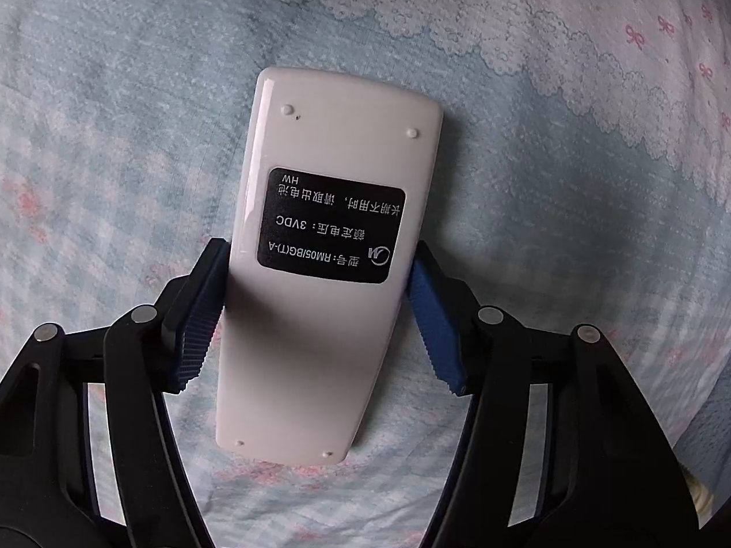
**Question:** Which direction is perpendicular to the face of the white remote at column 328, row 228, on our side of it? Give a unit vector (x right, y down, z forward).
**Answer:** x=0.13, y=0.37, z=-0.92

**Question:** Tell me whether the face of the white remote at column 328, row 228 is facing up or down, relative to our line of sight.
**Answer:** down

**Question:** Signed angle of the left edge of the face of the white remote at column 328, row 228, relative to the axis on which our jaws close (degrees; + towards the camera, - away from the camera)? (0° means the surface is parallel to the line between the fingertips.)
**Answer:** -1

